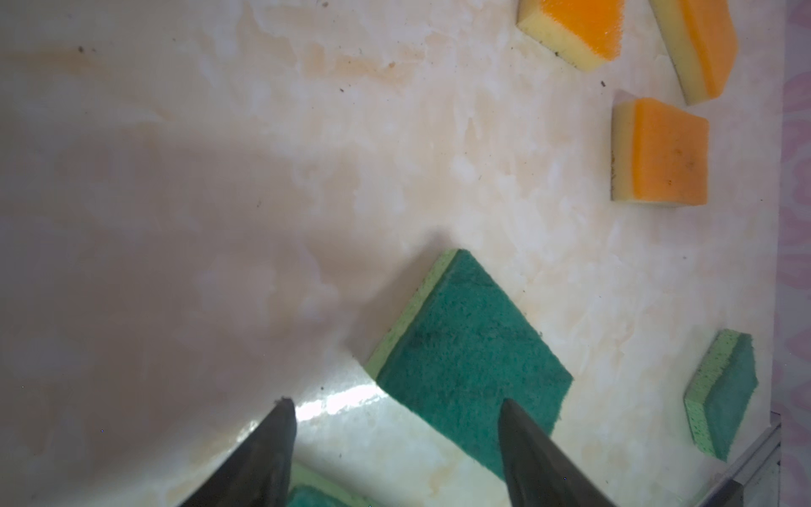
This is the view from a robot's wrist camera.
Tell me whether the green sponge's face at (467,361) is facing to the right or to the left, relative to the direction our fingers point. to the right
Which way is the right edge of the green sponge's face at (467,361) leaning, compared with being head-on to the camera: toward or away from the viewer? away from the viewer
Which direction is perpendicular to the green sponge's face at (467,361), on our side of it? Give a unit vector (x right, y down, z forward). (0.47, 0.02, -0.88)
